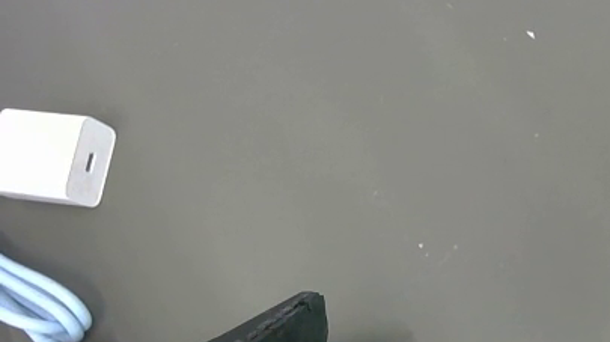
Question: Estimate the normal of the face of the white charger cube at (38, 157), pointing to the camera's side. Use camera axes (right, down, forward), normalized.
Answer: x=-0.33, y=-0.28, z=-0.90

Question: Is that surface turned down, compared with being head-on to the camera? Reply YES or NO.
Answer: NO

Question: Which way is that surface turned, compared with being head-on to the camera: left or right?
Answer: Left

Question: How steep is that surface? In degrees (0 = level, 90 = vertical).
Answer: 1°

